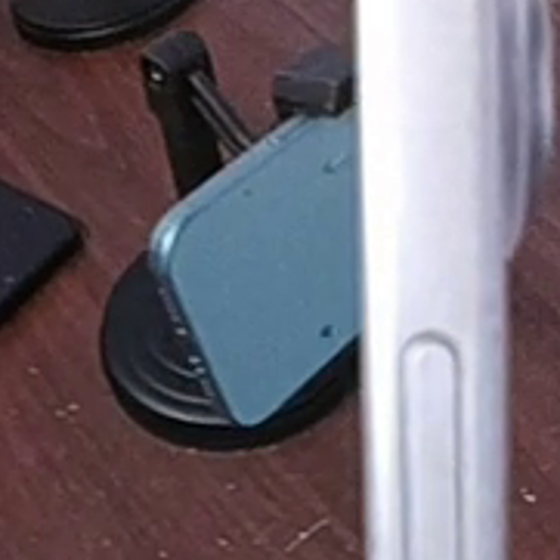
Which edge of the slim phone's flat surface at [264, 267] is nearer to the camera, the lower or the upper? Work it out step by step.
Normal (right, down, forward): [0.68, 0.30, -0.67]
Result: the upper edge

